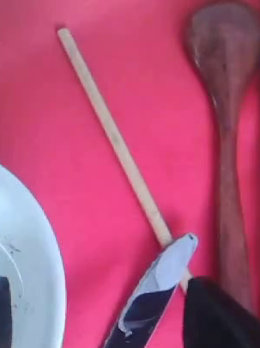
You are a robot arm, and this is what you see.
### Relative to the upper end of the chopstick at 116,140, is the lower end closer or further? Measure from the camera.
Closer

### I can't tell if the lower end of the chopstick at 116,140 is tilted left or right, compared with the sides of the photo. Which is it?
Right

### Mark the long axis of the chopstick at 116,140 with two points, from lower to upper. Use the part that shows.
168,245 and 61,28

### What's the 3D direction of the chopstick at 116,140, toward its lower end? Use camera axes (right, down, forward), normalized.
x=0.42, y=0.85, z=-0.31

